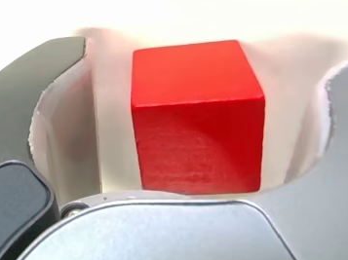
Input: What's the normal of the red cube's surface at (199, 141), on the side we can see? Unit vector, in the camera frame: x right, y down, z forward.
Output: [0.08, 0.56, -0.82]
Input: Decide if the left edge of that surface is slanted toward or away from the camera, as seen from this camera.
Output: Toward.
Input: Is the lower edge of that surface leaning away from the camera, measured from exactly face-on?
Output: Yep.
